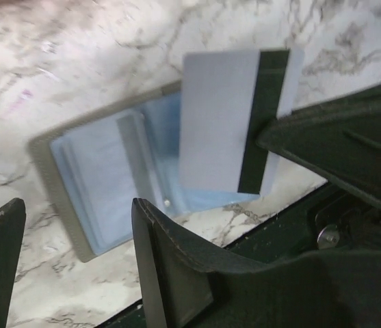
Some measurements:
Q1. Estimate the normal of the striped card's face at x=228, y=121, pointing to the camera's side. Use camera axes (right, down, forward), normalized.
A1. x=0.05, y=0.49, z=-0.87

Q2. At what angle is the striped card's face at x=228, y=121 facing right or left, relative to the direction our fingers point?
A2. left by 14°

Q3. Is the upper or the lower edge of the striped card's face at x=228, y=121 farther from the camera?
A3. lower

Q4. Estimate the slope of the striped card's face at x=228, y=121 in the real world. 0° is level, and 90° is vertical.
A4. 34°

